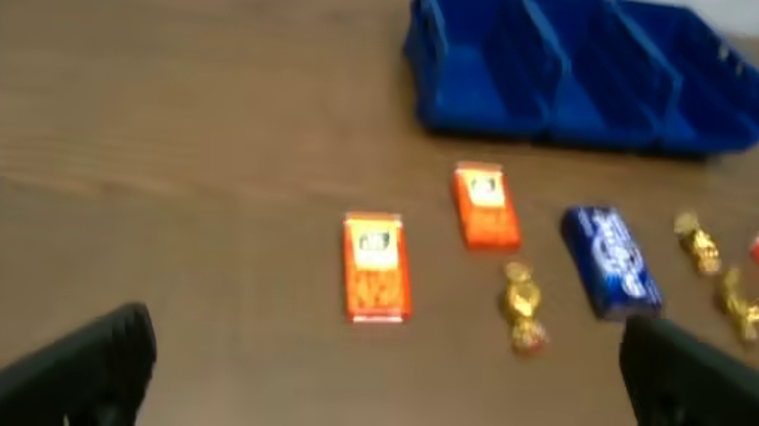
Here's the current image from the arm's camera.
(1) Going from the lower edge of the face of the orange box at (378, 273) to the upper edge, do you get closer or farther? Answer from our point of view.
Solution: Farther.
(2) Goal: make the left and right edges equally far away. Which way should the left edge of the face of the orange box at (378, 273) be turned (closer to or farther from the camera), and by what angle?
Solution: Turn it 13° farther from the camera.
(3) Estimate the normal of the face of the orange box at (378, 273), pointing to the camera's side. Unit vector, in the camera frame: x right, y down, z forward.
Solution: (0.19, -0.60, -0.77)
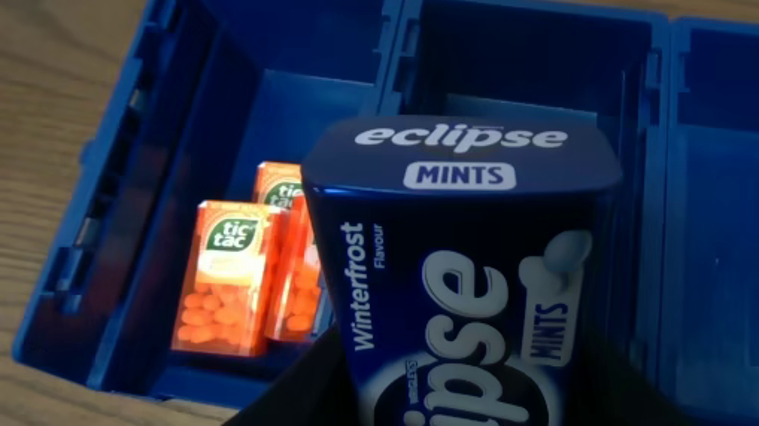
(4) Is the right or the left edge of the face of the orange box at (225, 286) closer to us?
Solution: The right edge.
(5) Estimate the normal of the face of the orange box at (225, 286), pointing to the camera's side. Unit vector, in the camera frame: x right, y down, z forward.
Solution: (-0.20, -0.15, -0.97)
